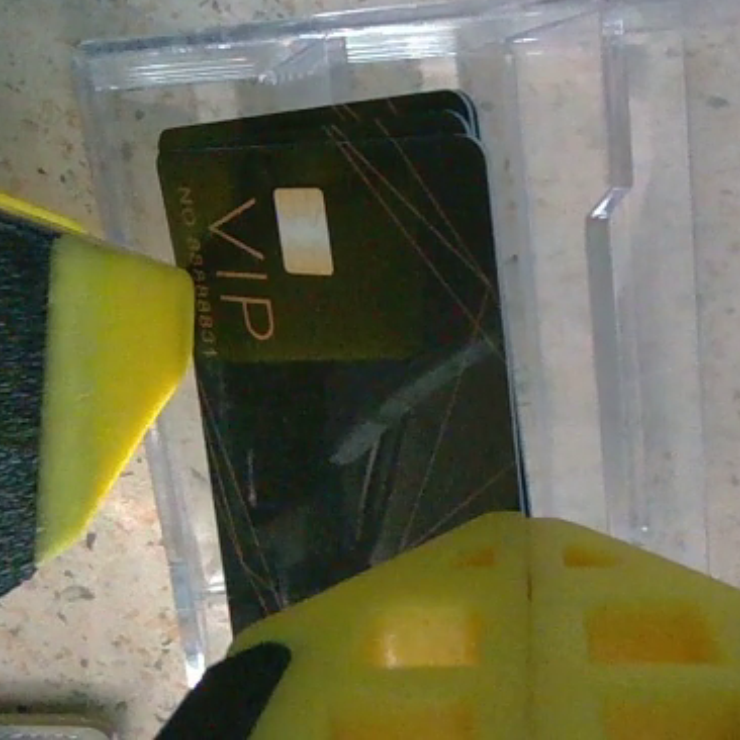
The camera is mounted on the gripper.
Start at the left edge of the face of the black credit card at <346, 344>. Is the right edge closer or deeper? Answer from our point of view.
closer
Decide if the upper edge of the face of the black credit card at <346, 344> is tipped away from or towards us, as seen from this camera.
towards us
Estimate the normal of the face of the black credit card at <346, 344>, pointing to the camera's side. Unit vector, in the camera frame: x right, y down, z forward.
[-0.43, 0.31, -0.85]
